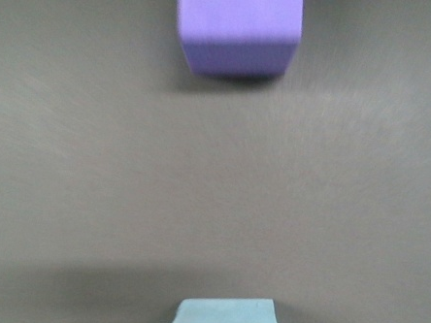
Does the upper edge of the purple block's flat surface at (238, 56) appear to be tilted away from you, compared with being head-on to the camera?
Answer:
Nope.
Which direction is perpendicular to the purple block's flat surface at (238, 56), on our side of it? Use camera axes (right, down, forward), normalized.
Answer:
(-0.02, 0.98, -0.19)
